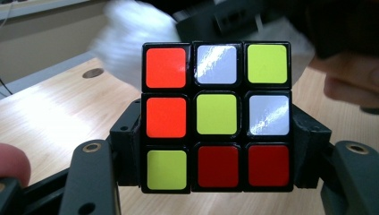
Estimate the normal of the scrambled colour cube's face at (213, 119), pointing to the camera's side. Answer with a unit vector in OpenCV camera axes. x=-0.03, y=-0.01, z=-1.00
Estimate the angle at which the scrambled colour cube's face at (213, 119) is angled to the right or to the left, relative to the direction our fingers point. Left by 2°
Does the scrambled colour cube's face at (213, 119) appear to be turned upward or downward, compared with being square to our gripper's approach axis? Up
